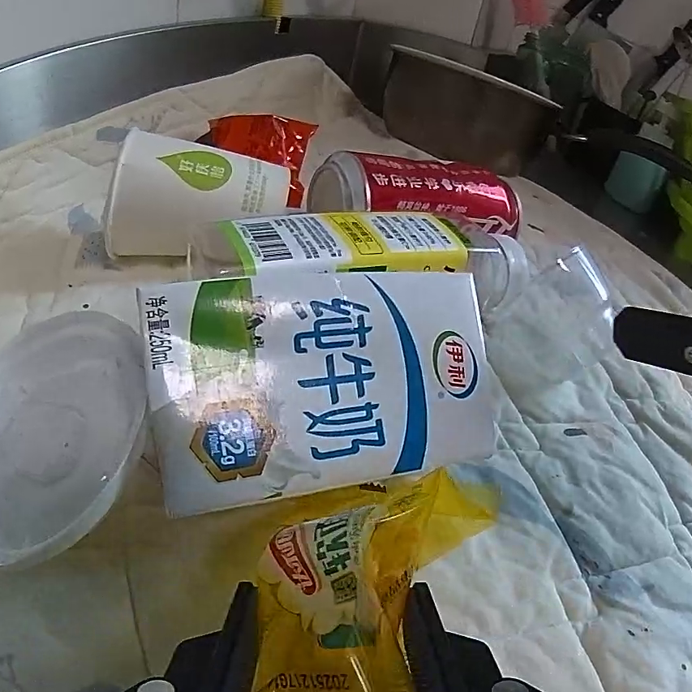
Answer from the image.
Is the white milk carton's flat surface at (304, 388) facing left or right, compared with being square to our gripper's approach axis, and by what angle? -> Right by 20 deg
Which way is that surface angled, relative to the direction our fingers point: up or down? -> Up
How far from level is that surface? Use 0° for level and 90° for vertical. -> 38 deg
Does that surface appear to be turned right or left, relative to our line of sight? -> Right
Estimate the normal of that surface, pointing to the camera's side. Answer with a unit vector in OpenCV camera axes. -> x=0.37, y=-0.17, z=-0.91
